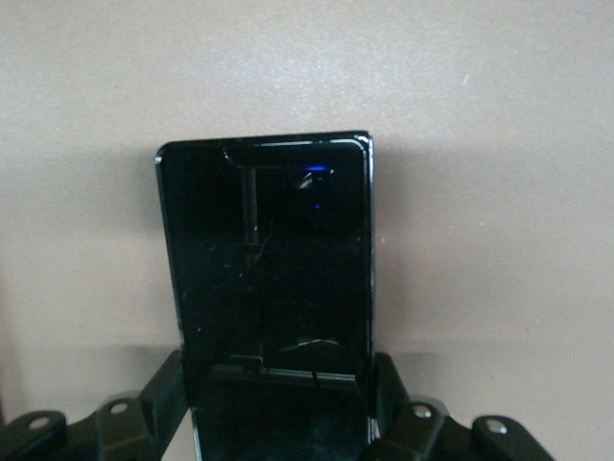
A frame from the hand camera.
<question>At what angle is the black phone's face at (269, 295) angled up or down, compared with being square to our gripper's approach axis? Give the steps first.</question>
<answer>Normal (right, down, forward): [-0.11, 0.23, -0.97]
Fingers: [0.00, -0.11, 0.99]
Result: 7° down</answer>
